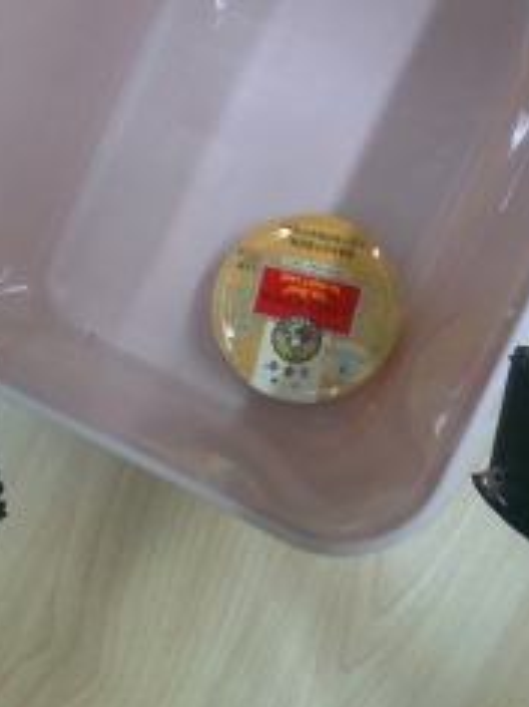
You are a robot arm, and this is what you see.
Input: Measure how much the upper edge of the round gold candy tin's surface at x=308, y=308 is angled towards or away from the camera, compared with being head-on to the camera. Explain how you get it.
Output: Normal (right, down, forward): x=-0.04, y=0.01, z=-1.00
Result: 3 degrees away
